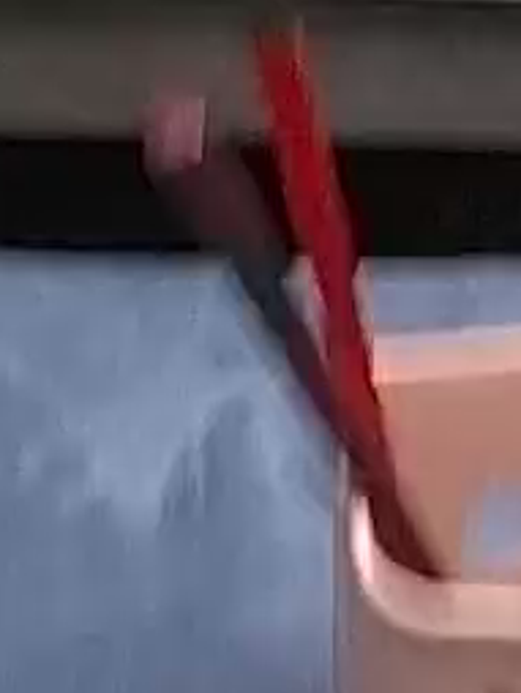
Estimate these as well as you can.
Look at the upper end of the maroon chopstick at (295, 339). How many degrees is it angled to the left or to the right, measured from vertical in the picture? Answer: To the left by 29 deg
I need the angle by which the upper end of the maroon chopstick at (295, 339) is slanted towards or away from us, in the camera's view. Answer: Towards us by 50 deg
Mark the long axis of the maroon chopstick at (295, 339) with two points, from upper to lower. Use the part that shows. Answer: (161, 100) and (430, 578)
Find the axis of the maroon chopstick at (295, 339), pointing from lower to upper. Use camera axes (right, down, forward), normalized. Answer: [-0.34, -0.58, -0.74]
